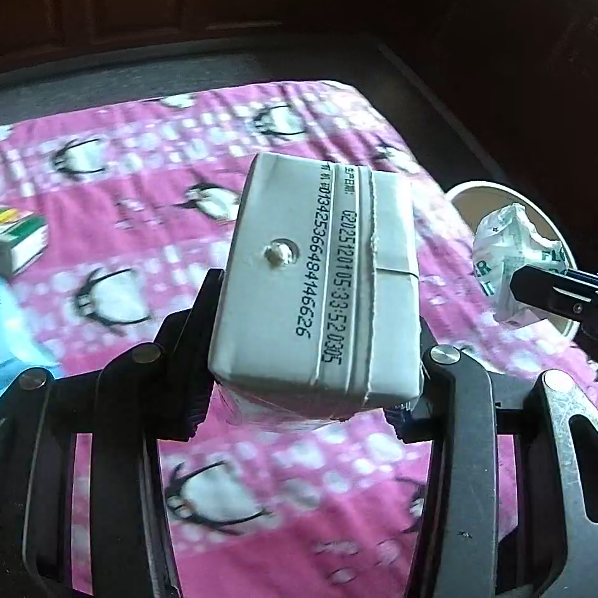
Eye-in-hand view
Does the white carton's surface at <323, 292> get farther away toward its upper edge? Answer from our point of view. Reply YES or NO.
YES
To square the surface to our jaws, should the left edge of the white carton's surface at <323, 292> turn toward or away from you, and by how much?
Turn it 5 degrees away from me.
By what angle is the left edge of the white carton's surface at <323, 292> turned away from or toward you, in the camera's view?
10 degrees toward.
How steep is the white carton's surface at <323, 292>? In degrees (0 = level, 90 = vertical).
7 degrees.
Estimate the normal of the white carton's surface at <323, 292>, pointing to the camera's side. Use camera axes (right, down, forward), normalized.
(0.12, -0.32, -0.94)
